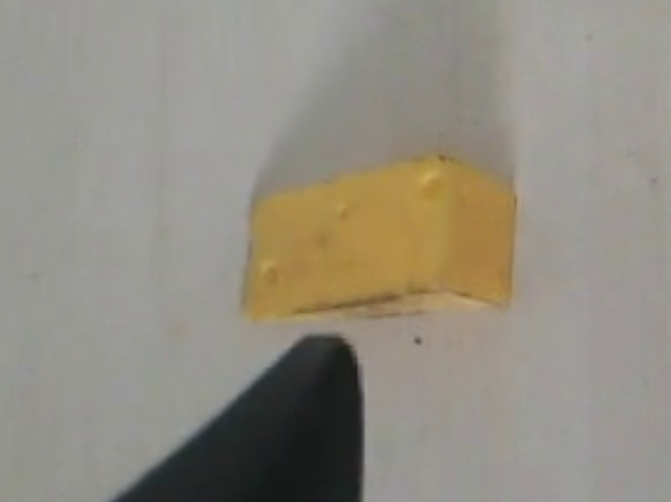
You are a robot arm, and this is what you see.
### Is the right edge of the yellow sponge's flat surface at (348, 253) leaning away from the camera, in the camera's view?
no

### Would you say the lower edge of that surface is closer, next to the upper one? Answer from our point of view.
yes

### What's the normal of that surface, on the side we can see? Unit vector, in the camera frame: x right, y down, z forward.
(-0.71, -0.20, -0.67)

